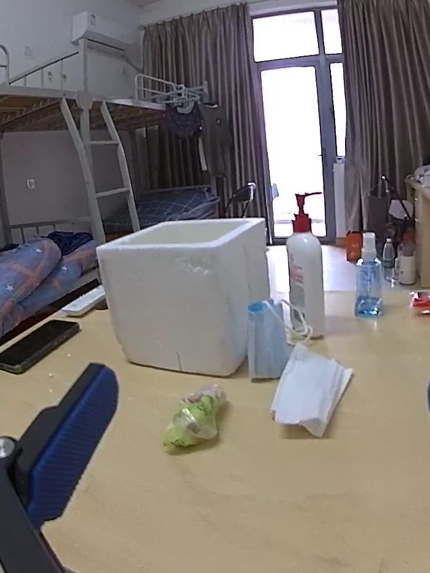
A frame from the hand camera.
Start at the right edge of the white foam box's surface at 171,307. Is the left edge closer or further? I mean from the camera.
Further
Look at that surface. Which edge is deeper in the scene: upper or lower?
The lower edge
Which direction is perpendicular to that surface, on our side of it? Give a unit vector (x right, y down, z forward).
x=-0.39, y=0.34, z=-0.86
